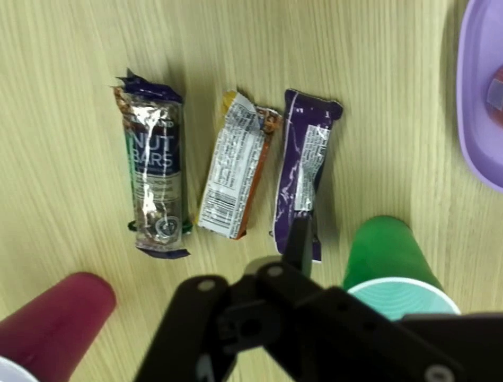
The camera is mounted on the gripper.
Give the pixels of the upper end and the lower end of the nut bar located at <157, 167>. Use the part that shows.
<148, 69> and <165, 260>
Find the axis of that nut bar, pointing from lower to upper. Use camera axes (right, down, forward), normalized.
(0.01, -0.91, -0.41)
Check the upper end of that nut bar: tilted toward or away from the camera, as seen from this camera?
Toward the camera
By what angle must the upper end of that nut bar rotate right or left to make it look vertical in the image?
Turn it right by 5 degrees
